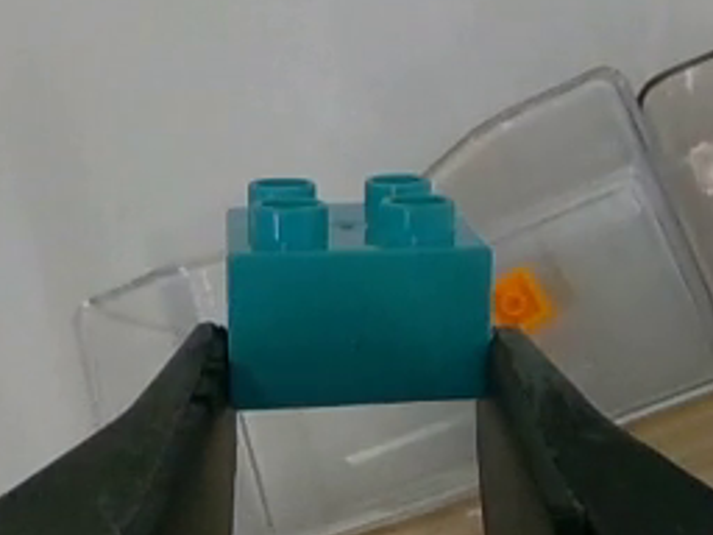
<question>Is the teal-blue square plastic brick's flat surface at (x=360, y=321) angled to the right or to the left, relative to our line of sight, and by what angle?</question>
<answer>4 deg to the right</answer>
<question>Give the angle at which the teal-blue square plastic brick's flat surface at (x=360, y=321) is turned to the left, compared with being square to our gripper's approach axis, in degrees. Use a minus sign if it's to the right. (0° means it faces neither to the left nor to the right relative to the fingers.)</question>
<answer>-7</answer>
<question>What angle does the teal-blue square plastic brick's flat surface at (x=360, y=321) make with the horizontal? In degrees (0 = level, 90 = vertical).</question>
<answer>32 deg</answer>
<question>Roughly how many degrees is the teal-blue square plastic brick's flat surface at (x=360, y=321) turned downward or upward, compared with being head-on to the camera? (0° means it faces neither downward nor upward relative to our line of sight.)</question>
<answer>12 deg downward</answer>
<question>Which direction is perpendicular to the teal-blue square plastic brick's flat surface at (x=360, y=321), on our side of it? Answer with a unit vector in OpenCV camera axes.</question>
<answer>[0.07, 0.15, -0.99]</answer>
